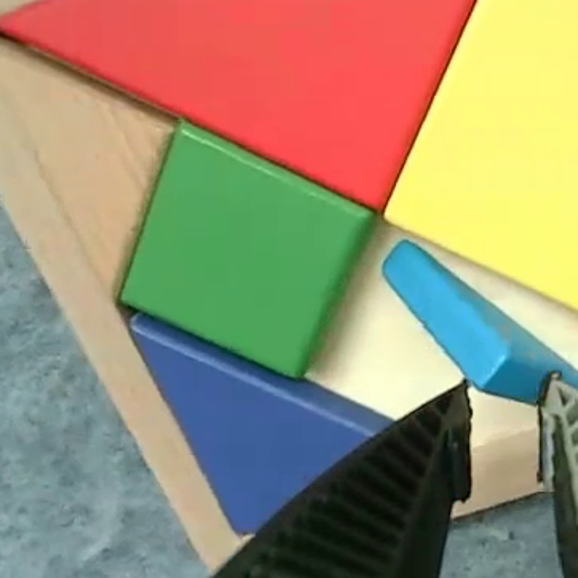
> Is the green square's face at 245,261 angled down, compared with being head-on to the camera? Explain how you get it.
Normal (right, down, forward): x=-0.32, y=0.30, z=-0.90
Result: Yes.
